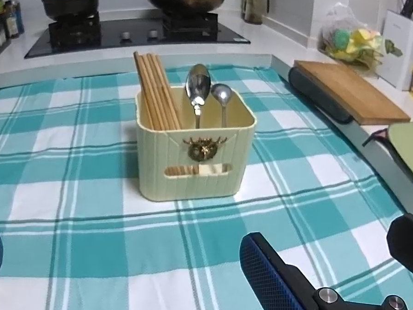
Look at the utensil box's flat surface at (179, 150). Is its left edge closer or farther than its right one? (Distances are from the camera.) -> Closer.
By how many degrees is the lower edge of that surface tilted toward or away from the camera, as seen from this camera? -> Away from the camera by 38°.
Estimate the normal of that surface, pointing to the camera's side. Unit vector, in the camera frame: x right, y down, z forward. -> [0.24, 0.62, -0.75]
